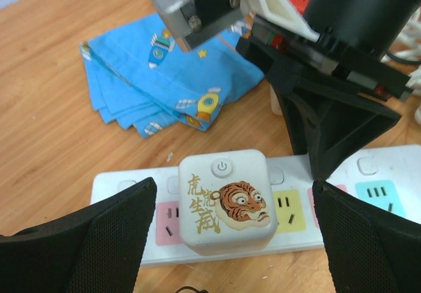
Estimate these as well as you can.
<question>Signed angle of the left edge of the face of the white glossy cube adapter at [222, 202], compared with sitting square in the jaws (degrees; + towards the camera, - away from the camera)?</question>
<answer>-1</answer>
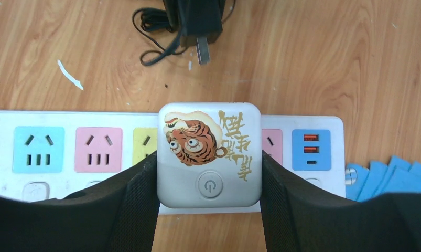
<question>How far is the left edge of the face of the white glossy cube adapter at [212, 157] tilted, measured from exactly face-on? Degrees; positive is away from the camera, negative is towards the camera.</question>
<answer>-3</answer>
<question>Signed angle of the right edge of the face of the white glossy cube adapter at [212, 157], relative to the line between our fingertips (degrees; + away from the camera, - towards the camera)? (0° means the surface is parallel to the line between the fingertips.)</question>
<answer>5</answer>
